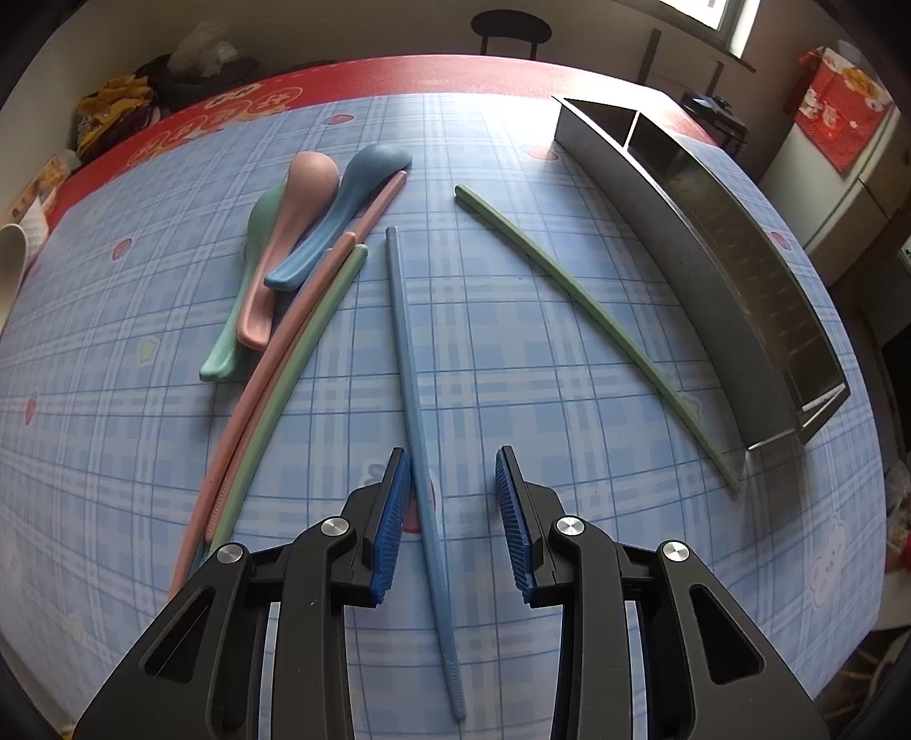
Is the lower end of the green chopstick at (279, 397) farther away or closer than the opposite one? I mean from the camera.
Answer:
Closer
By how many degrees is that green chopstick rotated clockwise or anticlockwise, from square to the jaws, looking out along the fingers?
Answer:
23 degrees clockwise
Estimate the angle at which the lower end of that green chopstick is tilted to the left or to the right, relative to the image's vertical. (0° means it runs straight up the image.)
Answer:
26 degrees to the left
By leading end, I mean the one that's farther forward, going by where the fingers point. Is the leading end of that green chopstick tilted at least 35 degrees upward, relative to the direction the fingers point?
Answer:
Yes
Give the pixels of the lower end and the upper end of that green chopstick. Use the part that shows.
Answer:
(216, 558) and (365, 246)
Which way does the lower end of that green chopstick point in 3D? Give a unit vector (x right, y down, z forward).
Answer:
(-0.32, 0.86, -0.40)
